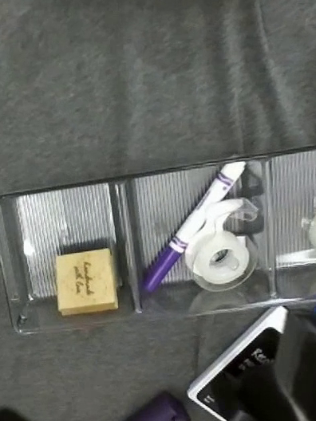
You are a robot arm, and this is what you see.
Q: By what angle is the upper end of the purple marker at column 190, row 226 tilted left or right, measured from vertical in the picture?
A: Right by 36 degrees
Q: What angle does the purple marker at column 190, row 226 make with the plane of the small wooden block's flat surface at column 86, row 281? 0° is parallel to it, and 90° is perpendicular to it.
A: 23 degrees
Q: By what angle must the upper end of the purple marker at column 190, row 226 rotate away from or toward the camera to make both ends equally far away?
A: Turn it away from the camera by 7 degrees
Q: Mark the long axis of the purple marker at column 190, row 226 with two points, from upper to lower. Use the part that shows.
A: column 240, row 159 and column 143, row 291
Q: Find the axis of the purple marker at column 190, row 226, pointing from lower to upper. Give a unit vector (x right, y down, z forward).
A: (0.56, -0.82, -0.12)
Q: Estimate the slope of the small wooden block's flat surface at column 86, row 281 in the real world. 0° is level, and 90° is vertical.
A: 38 degrees
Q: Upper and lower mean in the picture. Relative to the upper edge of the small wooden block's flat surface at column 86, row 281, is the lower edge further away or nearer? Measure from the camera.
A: Nearer
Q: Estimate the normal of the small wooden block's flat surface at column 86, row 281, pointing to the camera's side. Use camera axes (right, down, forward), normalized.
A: (-0.06, -0.38, -0.92)
